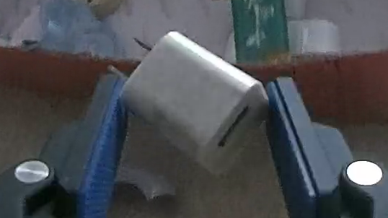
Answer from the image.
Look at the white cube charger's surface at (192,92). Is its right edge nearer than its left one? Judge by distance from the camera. Yep
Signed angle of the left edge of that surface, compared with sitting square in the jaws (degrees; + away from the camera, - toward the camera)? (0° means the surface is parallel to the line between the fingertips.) 18
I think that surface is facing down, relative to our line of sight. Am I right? Nope
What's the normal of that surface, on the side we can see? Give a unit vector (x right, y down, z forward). [-0.31, -0.25, -0.92]
